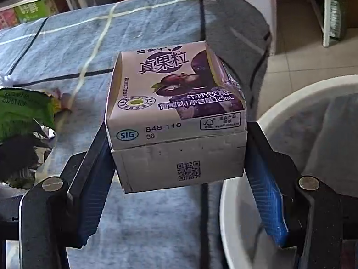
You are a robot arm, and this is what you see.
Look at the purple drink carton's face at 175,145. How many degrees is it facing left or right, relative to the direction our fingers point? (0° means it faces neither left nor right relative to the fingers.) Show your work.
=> Normal (right, down, forward): [0.09, 0.58, -0.81]
Fingers: [-0.01, -0.50, 0.87]
Result: 5° right
